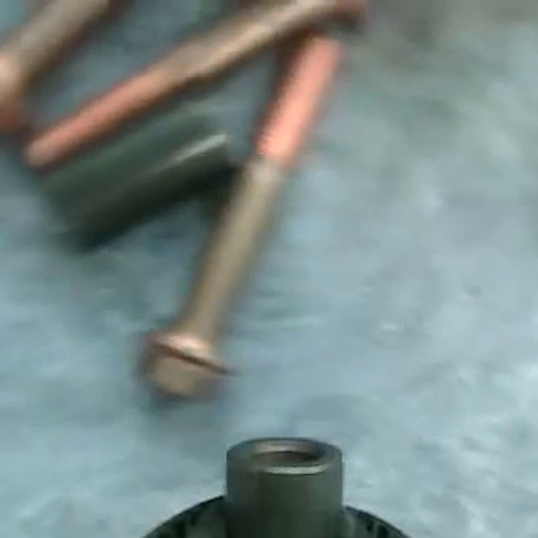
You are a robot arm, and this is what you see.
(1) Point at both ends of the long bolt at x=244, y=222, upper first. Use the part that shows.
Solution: x=327, y=35 and x=168, y=394
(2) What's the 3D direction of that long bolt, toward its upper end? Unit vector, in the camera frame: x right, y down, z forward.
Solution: x=0.40, y=-0.90, z=0.18
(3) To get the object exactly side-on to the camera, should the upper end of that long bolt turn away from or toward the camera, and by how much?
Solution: turn it 14 deg toward the camera
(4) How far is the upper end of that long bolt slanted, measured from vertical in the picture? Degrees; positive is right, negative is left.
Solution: 24
